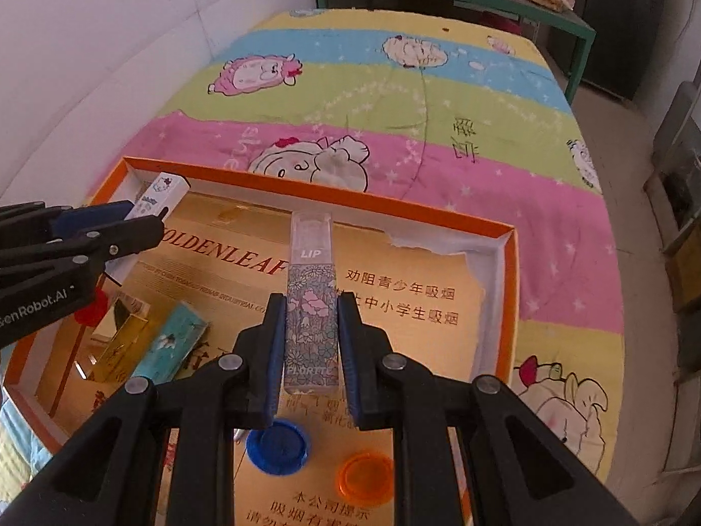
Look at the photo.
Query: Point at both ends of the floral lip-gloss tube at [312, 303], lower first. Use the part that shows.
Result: [313, 394] and [311, 212]
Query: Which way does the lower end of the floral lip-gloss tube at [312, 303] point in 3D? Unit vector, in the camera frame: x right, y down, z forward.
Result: (0.08, 0.87, -0.49)
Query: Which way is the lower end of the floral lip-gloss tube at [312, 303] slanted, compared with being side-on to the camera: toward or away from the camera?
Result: toward
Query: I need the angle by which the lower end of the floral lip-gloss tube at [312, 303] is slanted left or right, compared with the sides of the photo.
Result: 1° right
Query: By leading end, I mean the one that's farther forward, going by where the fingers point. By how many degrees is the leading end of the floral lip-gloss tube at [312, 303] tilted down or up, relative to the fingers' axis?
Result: 38° up
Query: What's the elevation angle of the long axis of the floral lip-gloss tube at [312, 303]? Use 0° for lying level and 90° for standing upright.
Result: 2°
